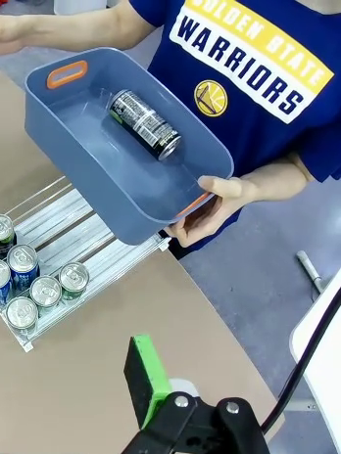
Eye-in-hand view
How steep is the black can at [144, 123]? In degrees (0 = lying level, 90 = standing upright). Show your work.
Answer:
Ends: right [173, 151]; left [114, 96]
Axis, left to right (right, down, forward): (0.66, 0.75, -0.05)
Up: (0.34, -0.40, -0.85)
Result: 2 degrees
